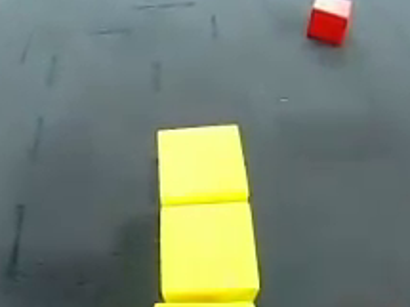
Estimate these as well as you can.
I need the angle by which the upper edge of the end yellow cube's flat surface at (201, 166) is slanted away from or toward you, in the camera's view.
32° away.
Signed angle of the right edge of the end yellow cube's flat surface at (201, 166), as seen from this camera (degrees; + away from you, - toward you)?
0
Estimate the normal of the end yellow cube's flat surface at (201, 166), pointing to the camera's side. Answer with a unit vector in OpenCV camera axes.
[0.01, -0.56, -0.83]
